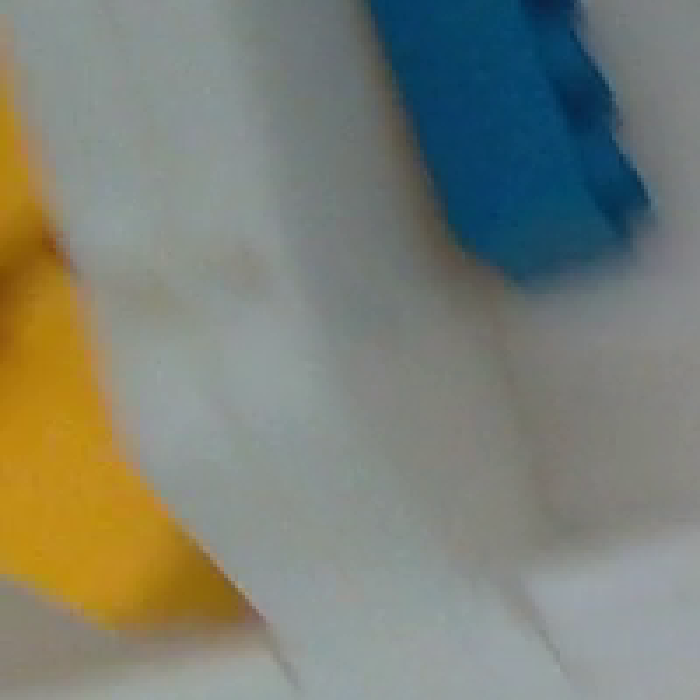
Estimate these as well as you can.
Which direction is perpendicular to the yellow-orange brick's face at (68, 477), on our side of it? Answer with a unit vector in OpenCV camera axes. [-0.31, -0.08, -0.95]
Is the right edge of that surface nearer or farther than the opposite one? Nearer.
